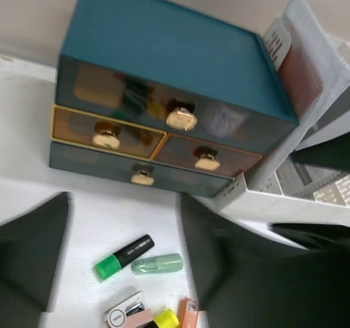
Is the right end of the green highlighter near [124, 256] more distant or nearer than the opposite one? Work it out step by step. Ends: right [151, 238]; left [96, 275]
Axis, left to right (right, down, forward): (0.67, -0.32, 0.67)
Result: More distant.
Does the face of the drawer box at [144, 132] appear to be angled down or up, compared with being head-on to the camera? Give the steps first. Normal (right, down, forward): (0.07, 0.81, -0.59)
Result: Down.
